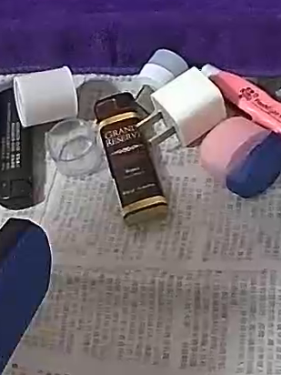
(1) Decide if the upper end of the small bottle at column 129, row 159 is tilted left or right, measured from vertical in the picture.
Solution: Left
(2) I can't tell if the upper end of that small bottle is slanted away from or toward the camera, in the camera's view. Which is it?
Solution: Away
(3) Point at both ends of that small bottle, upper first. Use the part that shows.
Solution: column 109, row 96 and column 150, row 222
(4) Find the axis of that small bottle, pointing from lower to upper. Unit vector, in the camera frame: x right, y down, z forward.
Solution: [-0.27, -0.80, 0.54]
